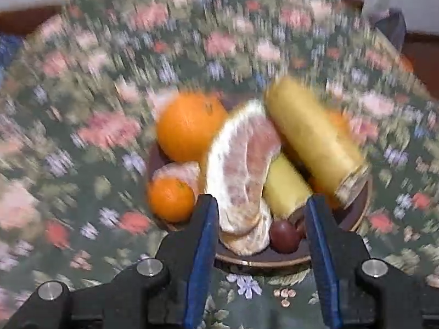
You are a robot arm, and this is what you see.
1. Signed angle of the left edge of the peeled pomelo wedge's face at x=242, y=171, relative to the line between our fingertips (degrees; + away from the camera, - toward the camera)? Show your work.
Normal (right, down, forward): [0.50, -0.30, -0.81]
Line between the fingertips: [0.99, 0.01, -0.12]
Result: -36
